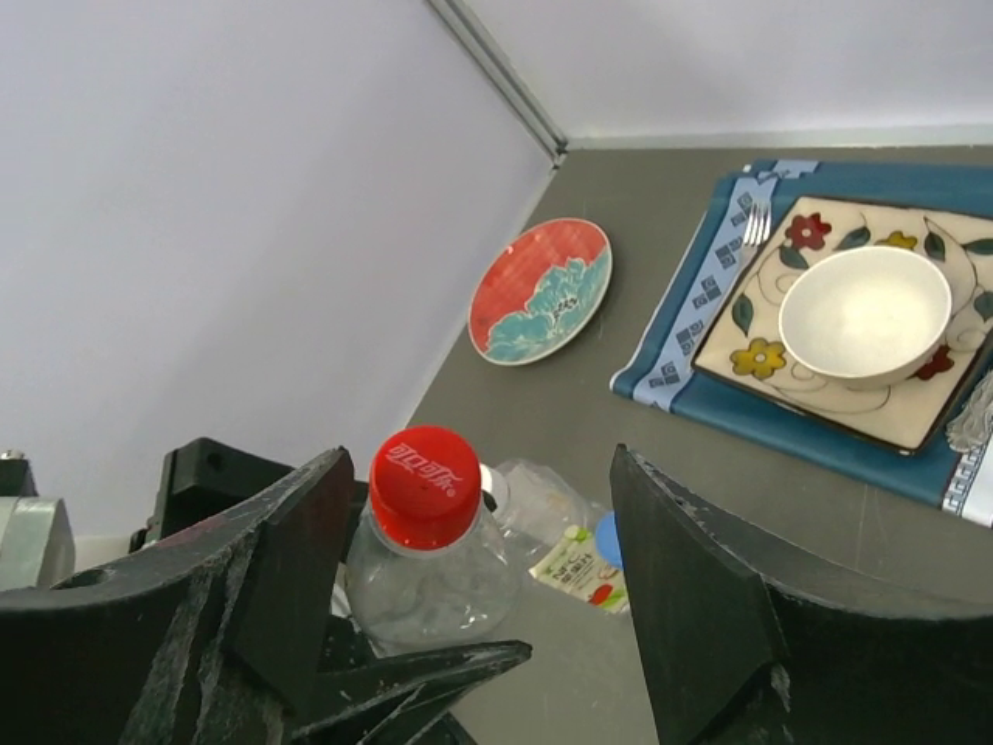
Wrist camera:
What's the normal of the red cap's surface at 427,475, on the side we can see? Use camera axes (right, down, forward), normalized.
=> (0.04, -0.65, -0.76)
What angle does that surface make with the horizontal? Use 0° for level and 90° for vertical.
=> 41°
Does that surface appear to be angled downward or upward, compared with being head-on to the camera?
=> upward
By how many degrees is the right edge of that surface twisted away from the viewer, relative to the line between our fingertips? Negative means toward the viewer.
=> 2
